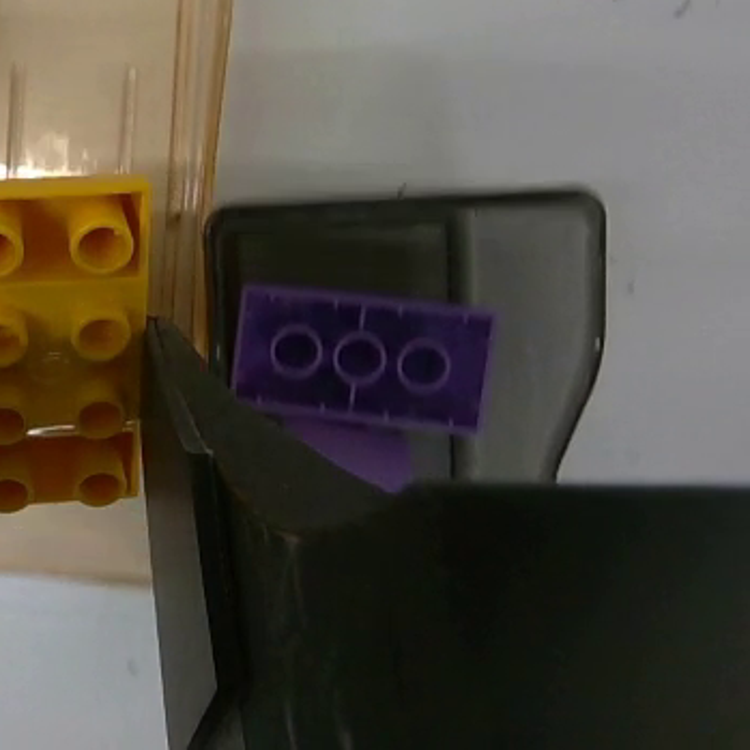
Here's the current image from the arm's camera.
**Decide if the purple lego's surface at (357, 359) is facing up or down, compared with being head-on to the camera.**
down

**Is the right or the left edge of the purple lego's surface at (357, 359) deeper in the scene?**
right

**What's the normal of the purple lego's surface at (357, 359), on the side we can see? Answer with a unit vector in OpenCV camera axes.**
(0.20, 0.16, -0.97)

